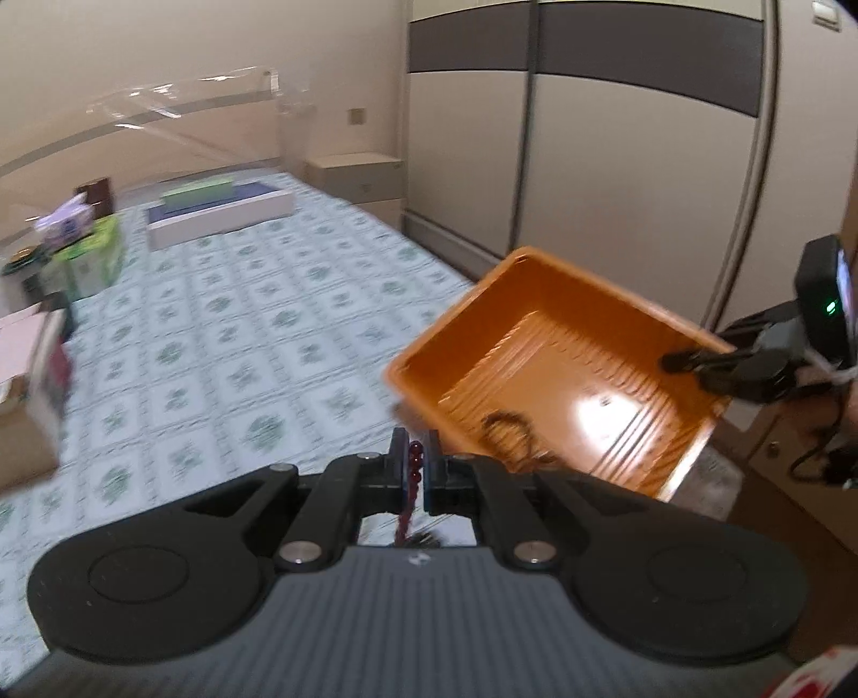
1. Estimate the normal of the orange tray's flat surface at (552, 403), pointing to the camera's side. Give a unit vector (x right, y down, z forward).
(-0.26, -0.64, -0.73)
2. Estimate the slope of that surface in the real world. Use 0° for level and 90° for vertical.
22°
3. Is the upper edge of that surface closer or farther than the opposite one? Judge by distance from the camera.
Farther
